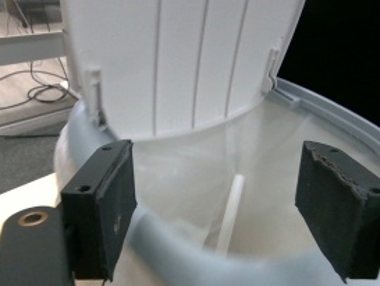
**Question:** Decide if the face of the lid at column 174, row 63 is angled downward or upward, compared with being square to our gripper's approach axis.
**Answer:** Down

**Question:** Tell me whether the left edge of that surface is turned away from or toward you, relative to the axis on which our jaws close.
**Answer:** Toward

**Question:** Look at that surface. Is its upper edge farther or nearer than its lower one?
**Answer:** Nearer

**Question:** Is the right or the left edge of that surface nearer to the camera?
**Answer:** Left

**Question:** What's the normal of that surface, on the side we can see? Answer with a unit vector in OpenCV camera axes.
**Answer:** (0.58, 0.50, -0.65)

